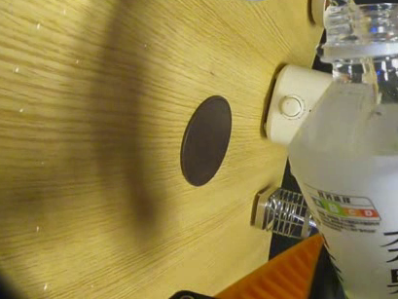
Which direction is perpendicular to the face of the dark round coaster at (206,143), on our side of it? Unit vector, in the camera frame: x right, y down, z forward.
(0.82, 0.24, -0.52)
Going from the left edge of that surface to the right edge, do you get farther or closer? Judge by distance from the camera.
farther
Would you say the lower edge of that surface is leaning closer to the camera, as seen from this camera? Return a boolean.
false
